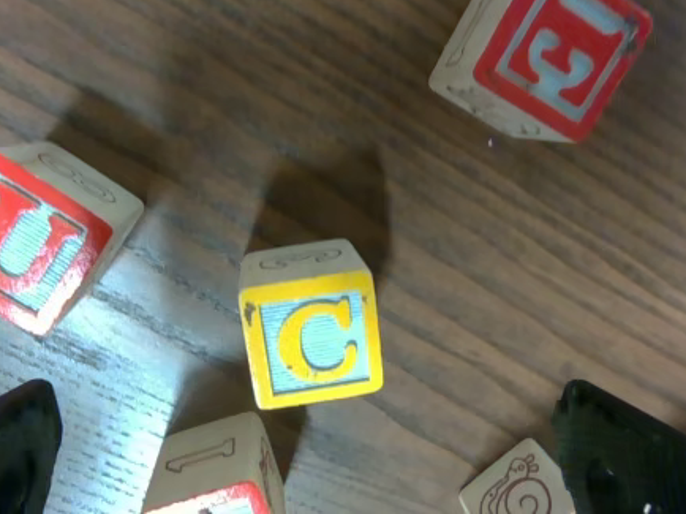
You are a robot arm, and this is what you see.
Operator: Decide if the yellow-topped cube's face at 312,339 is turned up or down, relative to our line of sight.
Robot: down
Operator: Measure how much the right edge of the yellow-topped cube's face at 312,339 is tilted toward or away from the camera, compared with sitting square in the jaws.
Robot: 4° away
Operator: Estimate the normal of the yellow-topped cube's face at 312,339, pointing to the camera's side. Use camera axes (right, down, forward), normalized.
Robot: (0.14, 0.27, -0.95)
